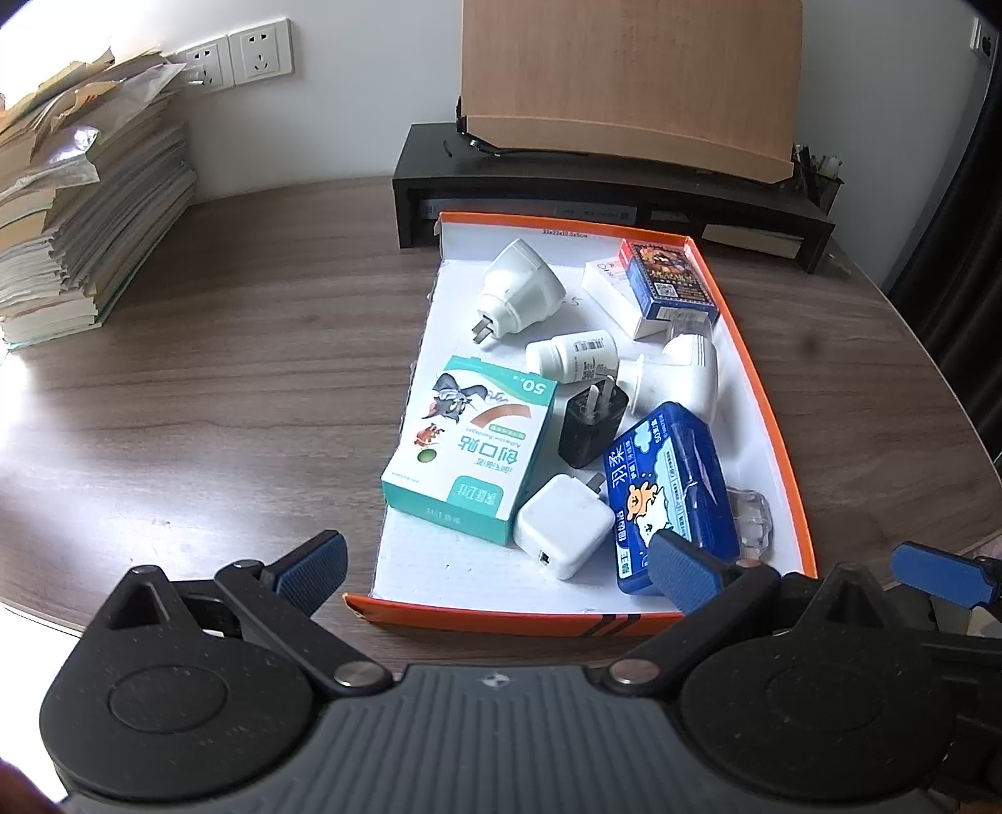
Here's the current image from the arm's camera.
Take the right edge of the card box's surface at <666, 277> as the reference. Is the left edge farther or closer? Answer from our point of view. Closer
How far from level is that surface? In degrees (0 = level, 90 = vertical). 2°
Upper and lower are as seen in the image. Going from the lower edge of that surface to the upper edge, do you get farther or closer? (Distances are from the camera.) Farther
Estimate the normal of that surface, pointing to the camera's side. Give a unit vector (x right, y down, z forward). (0.08, -0.64, -0.76)
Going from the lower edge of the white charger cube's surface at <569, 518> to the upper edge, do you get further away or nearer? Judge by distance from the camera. Further away
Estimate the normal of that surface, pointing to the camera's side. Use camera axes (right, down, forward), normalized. (0.02, -0.63, -0.77)
